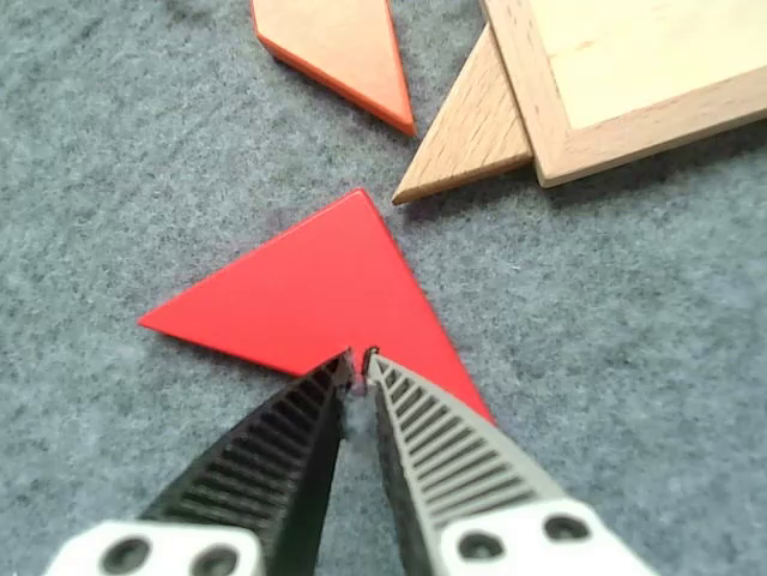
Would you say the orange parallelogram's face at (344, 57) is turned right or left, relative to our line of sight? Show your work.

Normal (right, down, forward): [-0.20, -0.05, -0.98]
Result: left

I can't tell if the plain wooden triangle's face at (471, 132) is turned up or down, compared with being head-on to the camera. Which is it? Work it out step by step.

Normal (right, down, forward): [-0.13, -0.11, -0.99]
Result: up

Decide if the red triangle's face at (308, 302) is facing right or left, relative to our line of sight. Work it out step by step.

Normal (right, down, forward): [-0.16, -0.06, -0.99]
Result: left

